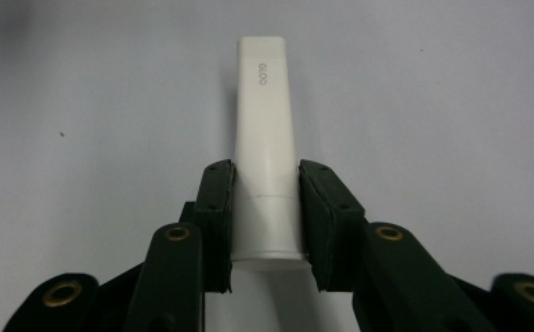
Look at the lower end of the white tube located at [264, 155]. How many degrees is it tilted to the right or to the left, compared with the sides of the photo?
1 degree right.

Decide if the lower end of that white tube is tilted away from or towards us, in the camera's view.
Towards.

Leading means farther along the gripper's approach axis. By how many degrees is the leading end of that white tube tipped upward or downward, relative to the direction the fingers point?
47 degrees up.

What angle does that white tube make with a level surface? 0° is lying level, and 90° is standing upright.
1 degree.

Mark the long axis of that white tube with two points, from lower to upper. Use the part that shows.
[266, 270] and [261, 37]

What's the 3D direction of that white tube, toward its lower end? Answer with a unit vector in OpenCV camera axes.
(0.02, 0.90, -0.43)

